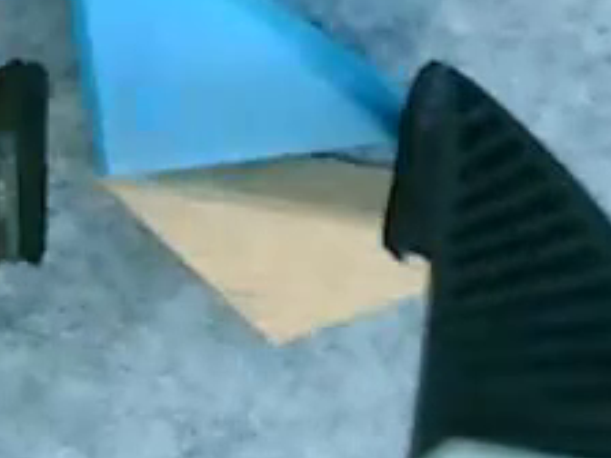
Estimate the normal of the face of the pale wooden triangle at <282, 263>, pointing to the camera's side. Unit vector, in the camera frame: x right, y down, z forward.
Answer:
x=0.01, y=0.76, z=-0.65
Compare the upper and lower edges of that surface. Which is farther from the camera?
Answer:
The lower edge
